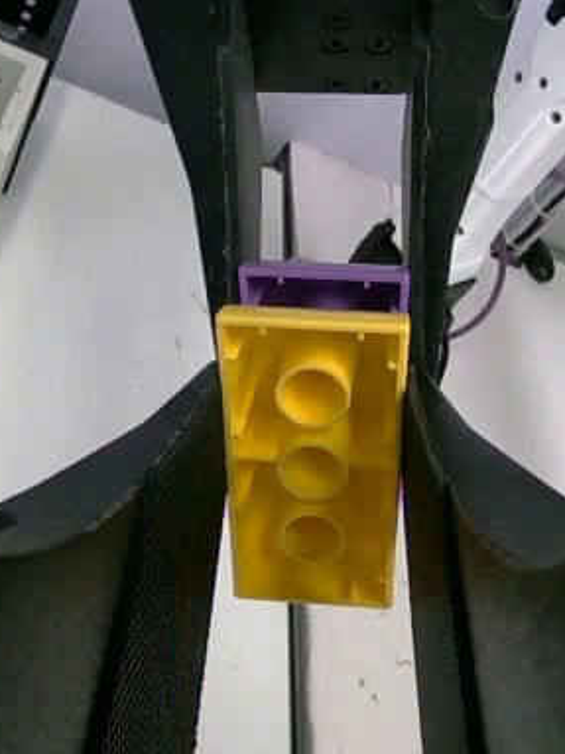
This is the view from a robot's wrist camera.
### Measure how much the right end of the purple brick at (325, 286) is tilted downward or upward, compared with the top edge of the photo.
downward by 3 degrees

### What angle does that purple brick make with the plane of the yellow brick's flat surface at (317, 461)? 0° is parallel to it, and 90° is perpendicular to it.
2 degrees

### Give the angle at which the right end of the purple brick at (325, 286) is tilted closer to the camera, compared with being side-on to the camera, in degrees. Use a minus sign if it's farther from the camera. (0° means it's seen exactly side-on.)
6

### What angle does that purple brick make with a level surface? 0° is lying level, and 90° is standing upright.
32 degrees

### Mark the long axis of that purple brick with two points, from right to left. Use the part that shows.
(409, 290) and (240, 282)

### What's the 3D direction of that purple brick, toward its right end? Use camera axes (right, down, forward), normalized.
(0.99, 0.06, -0.16)

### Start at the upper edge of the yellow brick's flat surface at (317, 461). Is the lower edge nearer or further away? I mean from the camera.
further away

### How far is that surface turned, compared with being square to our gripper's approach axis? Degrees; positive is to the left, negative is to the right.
3

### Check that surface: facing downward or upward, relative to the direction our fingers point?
upward

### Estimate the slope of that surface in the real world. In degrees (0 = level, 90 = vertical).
73 degrees

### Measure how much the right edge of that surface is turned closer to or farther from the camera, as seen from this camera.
closer to the camera by 6 degrees

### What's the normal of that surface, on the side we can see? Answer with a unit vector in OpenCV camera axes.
(-0.13, 0.45, -0.88)

